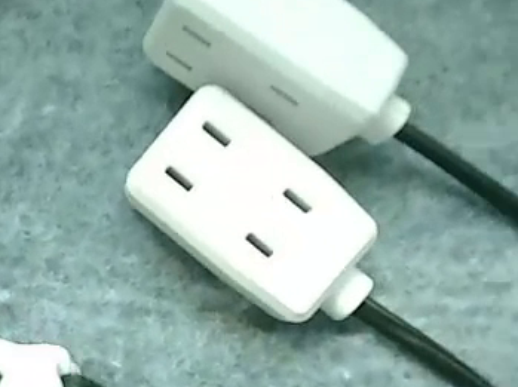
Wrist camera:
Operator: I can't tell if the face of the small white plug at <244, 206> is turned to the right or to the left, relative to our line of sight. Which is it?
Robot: To the right
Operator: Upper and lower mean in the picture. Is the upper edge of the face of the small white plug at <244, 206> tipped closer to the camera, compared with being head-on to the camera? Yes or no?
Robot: No
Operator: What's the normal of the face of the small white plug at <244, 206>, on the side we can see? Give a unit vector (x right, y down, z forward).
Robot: [0.21, -0.16, -0.96]
